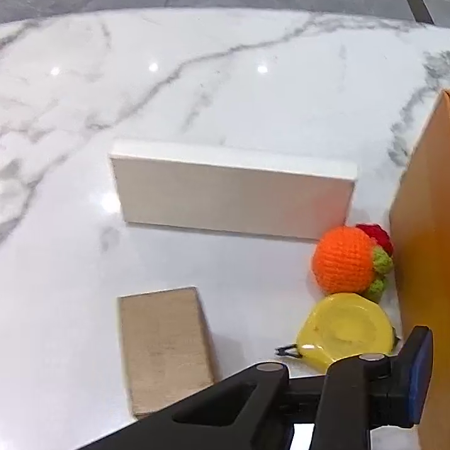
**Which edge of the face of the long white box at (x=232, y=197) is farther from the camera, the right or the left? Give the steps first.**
Normal (right, down, forward): [-0.14, 0.74, -0.65]
Result: the left edge

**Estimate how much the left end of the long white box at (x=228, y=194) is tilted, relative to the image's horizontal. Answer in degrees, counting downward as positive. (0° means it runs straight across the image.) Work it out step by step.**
Ends: left (x=105, y=179); right (x=353, y=209)
Result: -7

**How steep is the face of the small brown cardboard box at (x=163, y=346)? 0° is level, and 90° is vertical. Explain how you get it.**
Normal (right, down, forward): [-0.03, -0.56, -0.82]
Up: [-0.05, -0.56, -0.82]
Result: 1°

